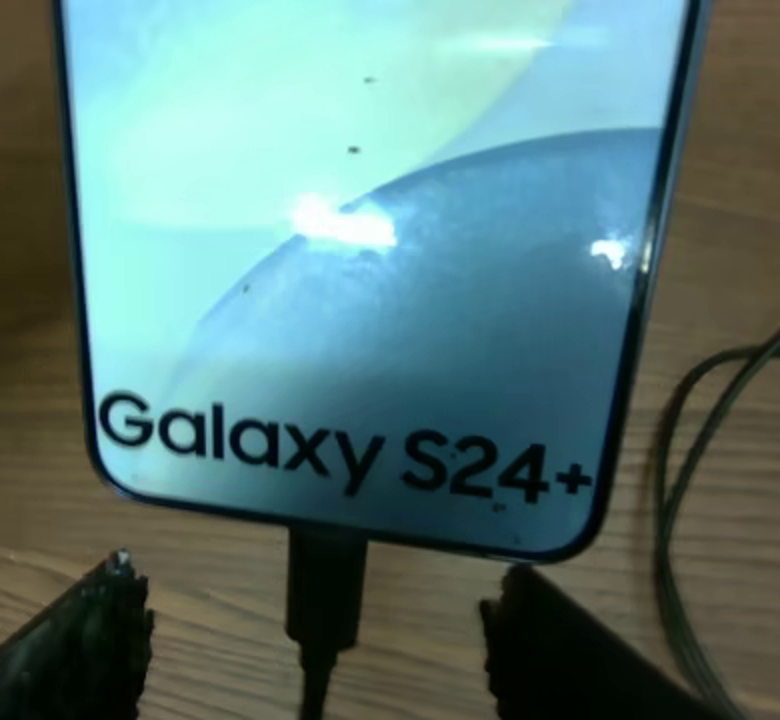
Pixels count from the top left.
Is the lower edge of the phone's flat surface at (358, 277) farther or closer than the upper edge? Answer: Farther.
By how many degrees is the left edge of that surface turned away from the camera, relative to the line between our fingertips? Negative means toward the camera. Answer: 9
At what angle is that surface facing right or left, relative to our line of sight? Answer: 7° left.
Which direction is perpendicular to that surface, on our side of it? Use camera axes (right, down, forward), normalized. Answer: [-0.08, 0.30, -0.95]
